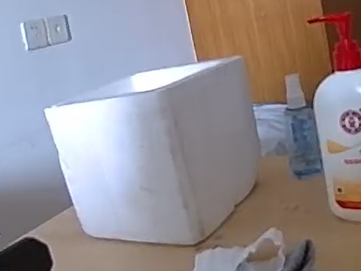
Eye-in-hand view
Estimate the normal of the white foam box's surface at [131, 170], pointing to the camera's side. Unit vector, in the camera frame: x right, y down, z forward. [-0.53, 0.32, -0.78]
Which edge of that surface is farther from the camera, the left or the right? The left edge
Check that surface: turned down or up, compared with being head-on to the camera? Down
